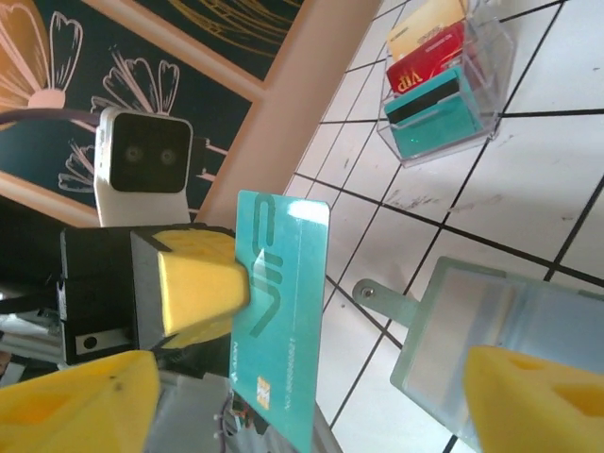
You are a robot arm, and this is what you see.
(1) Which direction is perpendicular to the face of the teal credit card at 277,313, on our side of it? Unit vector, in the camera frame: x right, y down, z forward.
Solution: [-0.75, 0.02, -0.66]
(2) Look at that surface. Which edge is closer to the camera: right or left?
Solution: right
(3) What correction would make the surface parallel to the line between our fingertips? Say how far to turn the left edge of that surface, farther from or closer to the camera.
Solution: turn it closer to the camera by 48 degrees
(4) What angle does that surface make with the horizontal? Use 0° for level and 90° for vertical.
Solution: 29 degrees
